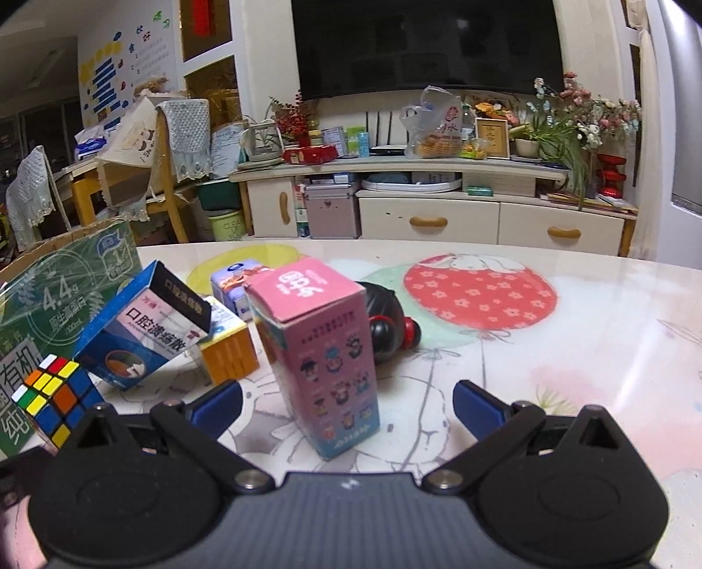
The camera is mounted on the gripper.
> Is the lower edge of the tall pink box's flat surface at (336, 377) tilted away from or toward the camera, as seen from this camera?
away
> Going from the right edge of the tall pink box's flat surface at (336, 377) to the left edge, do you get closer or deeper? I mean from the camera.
closer
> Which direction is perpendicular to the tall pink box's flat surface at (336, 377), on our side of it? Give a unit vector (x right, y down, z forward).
(0.51, 0.35, -0.79)
